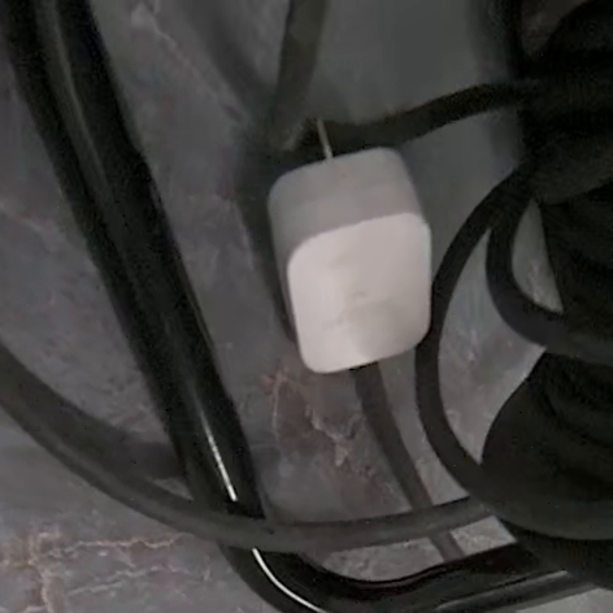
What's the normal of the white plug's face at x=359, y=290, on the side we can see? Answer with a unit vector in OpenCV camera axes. [0.20, 0.70, -0.69]
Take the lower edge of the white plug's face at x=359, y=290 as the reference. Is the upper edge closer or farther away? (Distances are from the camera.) Closer
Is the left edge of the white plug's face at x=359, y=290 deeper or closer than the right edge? Closer
